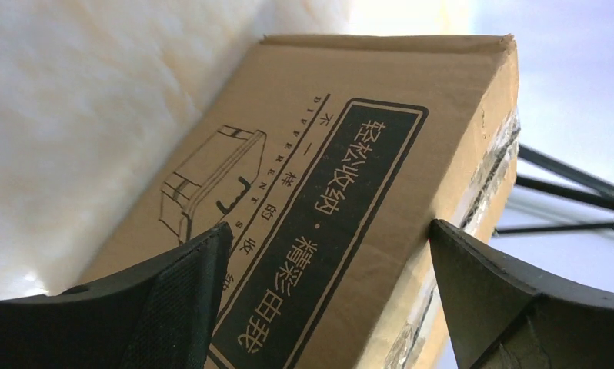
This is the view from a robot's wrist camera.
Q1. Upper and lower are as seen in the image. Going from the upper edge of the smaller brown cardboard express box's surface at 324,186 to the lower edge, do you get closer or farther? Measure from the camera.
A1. Closer

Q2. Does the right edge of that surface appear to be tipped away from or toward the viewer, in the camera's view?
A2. Toward the viewer

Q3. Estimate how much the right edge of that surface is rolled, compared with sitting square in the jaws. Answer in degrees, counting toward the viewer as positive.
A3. 25

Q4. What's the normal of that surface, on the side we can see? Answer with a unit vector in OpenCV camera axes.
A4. (-0.48, -0.46, -0.75)

